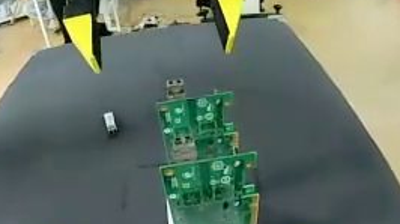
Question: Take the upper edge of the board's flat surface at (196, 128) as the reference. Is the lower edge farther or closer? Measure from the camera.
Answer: farther

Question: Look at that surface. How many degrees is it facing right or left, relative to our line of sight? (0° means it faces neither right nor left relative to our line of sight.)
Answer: right by 10°

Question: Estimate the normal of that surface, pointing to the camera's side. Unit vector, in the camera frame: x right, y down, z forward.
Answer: [0.15, 0.53, -0.83]

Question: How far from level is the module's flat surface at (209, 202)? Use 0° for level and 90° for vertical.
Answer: 90°

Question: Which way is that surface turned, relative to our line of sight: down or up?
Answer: down

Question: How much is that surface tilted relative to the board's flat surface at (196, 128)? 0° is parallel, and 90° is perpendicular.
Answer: 3°

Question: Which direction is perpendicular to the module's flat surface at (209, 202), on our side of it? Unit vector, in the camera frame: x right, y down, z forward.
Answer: [0.15, 0.57, -0.81]

